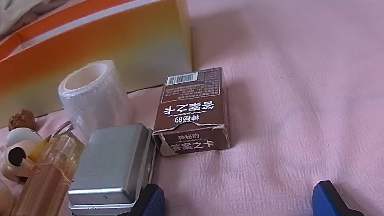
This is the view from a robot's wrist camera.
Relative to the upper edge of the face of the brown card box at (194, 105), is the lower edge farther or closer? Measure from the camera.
Closer
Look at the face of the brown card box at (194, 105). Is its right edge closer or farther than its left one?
Closer
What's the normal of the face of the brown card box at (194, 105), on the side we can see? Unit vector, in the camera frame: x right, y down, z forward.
[-0.23, -0.76, -0.61]
